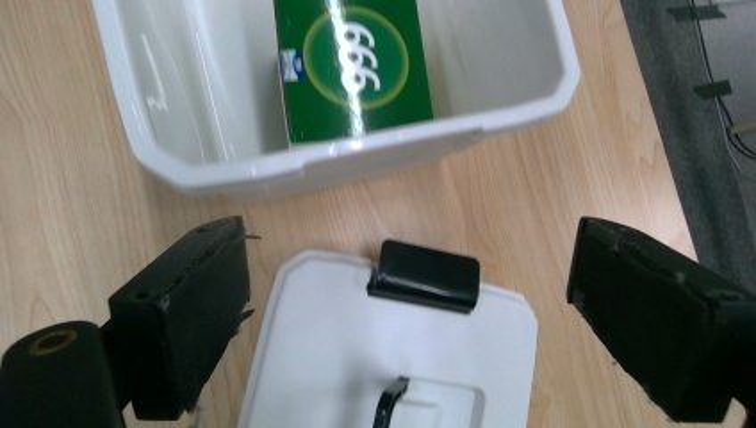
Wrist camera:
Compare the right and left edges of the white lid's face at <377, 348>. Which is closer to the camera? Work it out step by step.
Normal (right, down, forward): (0.21, -0.11, -0.97)
Result: Left.
